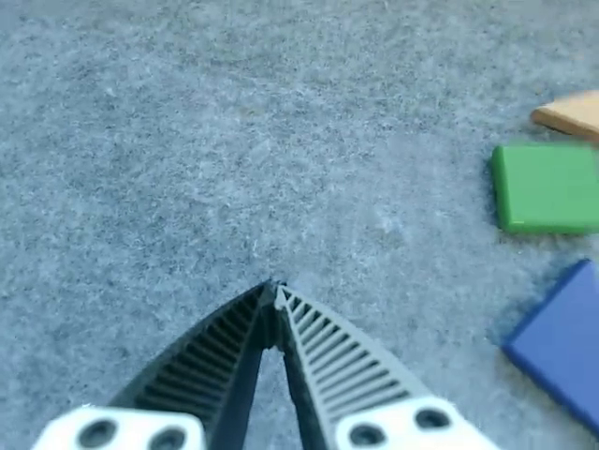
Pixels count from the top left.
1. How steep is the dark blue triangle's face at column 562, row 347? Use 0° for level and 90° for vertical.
1 degree
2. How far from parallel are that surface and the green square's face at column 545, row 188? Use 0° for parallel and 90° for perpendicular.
0 degrees
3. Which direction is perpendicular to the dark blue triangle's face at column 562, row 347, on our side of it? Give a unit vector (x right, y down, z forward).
(-0.07, -0.35, -0.93)
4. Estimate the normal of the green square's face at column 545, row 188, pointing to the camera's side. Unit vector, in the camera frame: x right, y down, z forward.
(-0.07, -0.35, -0.94)
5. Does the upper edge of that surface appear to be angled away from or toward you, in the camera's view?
Away from me
